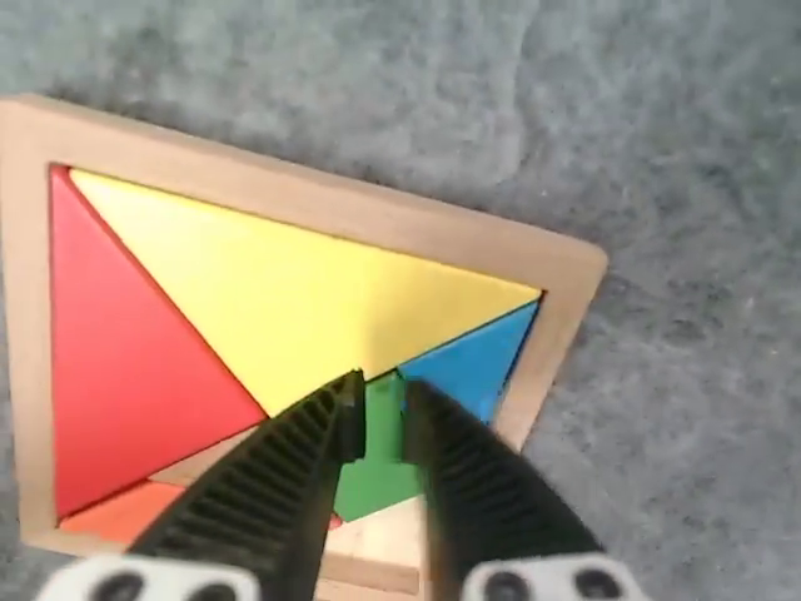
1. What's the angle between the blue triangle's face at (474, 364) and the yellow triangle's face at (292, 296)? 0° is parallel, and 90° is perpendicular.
3 degrees
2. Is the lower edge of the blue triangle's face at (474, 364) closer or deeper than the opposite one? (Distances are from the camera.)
Deeper
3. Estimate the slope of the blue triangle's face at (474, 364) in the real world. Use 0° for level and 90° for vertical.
5 degrees
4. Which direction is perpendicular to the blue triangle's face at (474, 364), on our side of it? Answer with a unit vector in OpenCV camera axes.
(0.04, 0.48, -0.88)
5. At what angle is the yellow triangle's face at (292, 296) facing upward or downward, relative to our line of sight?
26 degrees down
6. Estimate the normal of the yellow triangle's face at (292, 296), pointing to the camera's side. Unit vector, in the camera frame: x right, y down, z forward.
(0.02, 0.44, -0.90)
